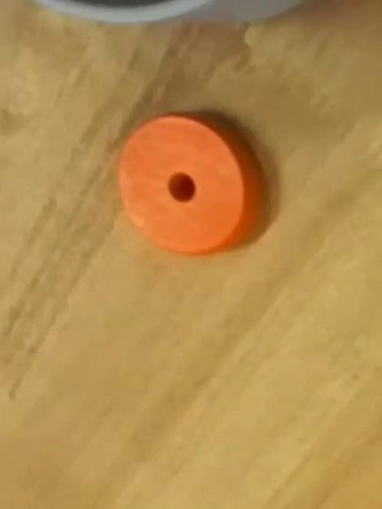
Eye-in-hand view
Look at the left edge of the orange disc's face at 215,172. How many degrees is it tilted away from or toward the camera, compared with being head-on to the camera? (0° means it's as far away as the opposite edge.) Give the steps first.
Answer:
Normal (right, down, forward): (-0.46, 0.13, -0.88)
Result: 26 degrees away
